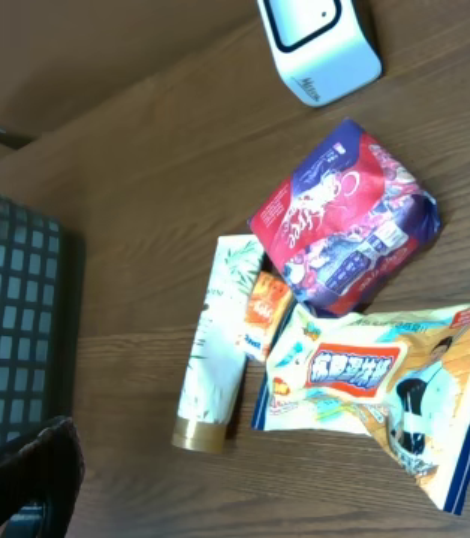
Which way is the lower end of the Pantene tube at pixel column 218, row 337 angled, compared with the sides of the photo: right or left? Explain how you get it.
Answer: Ends: lower column 195, row 450; upper column 239, row 232
Result: Left
